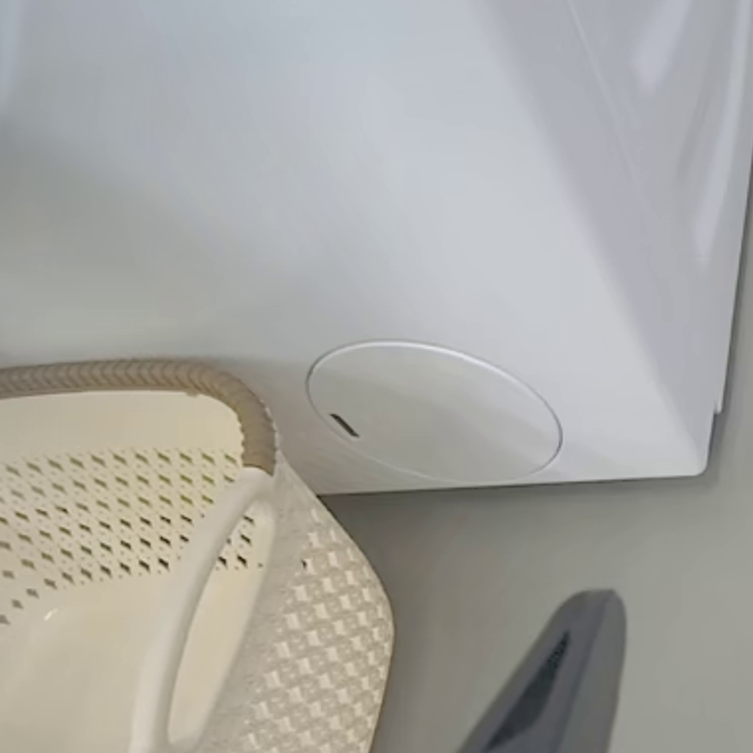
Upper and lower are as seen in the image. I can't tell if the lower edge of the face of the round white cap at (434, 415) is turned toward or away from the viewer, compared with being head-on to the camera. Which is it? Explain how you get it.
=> Normal (right, down, forward): (-0.26, 0.80, -0.54)
Result: away from the viewer
